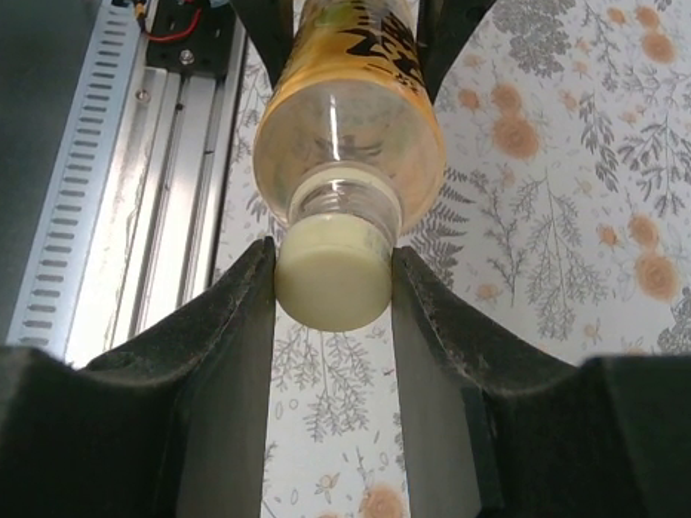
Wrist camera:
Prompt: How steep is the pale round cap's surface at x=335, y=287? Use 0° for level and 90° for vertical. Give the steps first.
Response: Normal (right, down, forward): x=-0.02, y=0.61, z=-0.79
Up: x=0.18, y=-0.28, z=-0.94
Result: 55°

